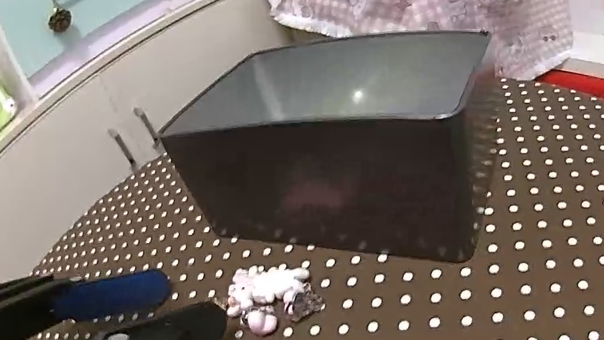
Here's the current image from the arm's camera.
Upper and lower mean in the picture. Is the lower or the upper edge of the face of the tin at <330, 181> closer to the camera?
the upper edge
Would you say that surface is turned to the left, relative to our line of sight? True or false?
true
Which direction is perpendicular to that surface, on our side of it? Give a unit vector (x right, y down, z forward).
[-0.43, 0.61, -0.67]
